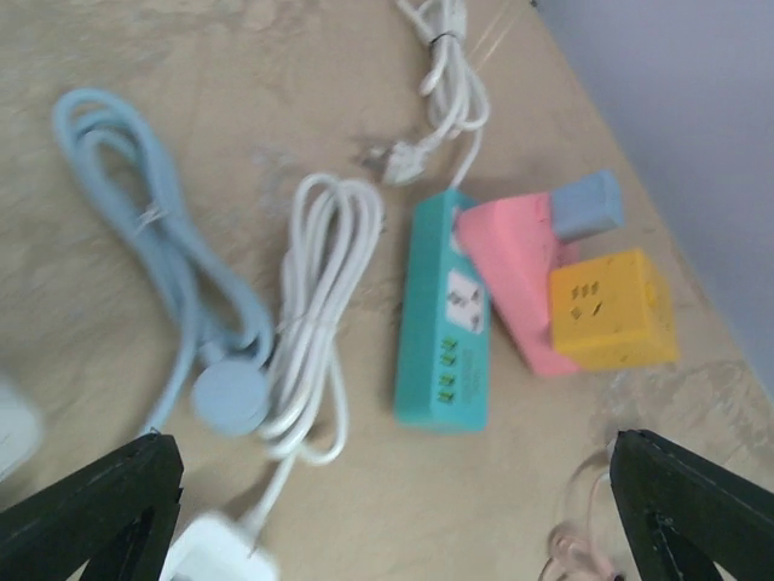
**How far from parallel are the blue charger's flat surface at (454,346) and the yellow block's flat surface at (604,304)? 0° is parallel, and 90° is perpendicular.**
82 degrees.

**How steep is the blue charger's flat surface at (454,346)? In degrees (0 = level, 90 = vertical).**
17 degrees.

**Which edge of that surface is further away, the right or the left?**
Right.

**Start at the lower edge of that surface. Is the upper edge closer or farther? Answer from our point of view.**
Farther.

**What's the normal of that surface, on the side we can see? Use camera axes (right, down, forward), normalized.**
(0.63, -0.27, -0.73)

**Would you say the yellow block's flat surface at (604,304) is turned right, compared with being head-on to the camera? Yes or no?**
No.

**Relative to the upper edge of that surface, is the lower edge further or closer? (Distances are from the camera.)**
Closer.

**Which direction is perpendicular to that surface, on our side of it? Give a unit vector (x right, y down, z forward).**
(-0.68, -0.35, -0.64)

